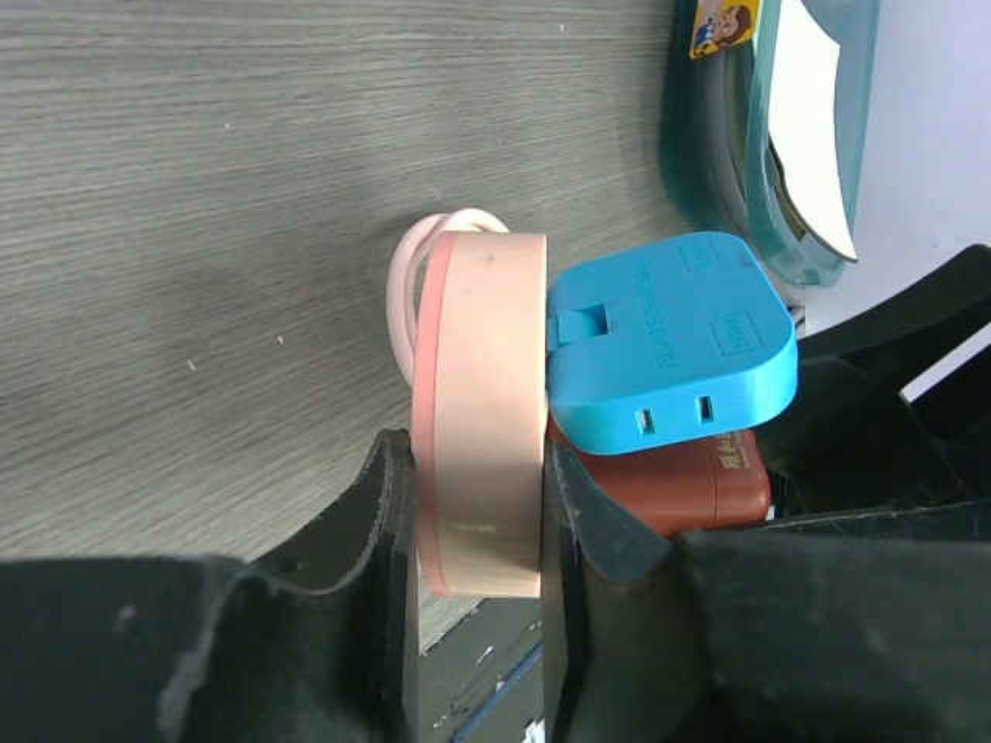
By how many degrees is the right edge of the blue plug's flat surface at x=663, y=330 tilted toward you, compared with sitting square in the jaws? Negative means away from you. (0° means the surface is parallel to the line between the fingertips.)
18
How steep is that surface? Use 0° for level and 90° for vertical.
82°
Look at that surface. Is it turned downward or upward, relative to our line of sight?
Upward
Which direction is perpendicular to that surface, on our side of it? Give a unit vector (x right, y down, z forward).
x=-0.30, y=-0.74, z=-0.60
